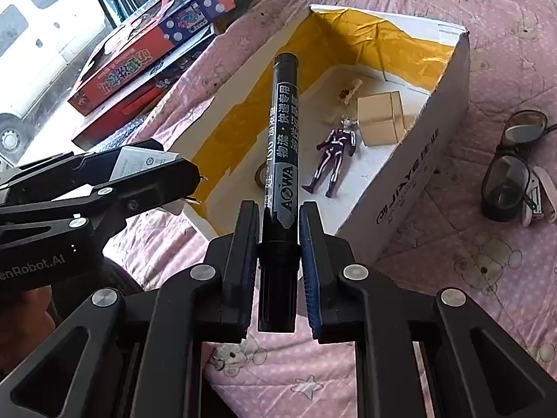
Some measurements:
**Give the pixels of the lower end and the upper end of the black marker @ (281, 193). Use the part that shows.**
(276, 332) and (286, 52)

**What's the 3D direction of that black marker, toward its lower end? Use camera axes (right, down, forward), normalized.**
[-0.04, 0.92, -0.38]

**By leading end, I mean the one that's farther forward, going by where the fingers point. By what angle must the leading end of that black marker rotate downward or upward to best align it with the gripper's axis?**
turn it down by 38 deg

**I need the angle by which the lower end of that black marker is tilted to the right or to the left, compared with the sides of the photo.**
left by 2 deg

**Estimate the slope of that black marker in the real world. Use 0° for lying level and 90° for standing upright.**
4 deg

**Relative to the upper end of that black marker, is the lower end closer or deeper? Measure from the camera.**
closer

